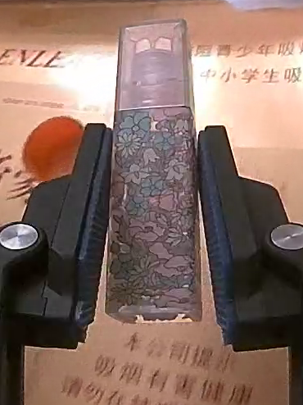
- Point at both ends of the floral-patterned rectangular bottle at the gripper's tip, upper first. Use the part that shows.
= 153,20 and 157,322
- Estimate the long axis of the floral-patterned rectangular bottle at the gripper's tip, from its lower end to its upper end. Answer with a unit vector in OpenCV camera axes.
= (-0.01, -0.96, 0.29)
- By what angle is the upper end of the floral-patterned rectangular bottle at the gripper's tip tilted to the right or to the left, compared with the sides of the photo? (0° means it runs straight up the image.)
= 1 deg left
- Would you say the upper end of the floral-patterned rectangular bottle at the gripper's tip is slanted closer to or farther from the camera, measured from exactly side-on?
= farther
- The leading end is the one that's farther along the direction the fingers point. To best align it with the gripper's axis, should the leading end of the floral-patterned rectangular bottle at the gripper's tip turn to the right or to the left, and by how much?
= turn it 1 deg right
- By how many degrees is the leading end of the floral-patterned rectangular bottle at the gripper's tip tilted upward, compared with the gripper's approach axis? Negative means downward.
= 36
